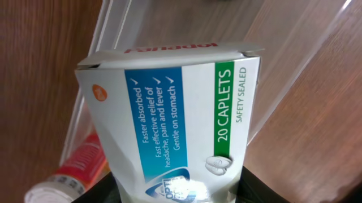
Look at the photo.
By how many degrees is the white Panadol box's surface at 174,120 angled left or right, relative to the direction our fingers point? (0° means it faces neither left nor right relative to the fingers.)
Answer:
right by 3 deg
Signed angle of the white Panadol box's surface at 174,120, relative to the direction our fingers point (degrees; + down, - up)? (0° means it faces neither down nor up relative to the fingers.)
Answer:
-3
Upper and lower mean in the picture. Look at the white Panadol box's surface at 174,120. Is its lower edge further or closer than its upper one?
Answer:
further
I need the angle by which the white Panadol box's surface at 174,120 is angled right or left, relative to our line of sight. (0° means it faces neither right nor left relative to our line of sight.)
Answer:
right by 1 deg
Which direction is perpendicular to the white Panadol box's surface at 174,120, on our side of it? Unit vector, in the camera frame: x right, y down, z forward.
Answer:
(0.05, 0.39, -0.92)
